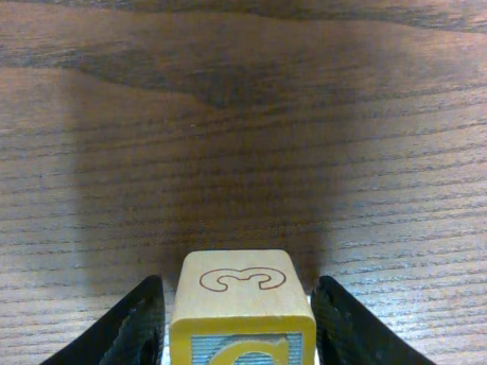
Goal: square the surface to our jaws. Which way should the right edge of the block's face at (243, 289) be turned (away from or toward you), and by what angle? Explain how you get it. Normal (right, down, forward): [0.00, -0.95, -0.31]
Line between the fingertips: [1.00, 0.01, 0.02]
Result: turn it 1° away from me
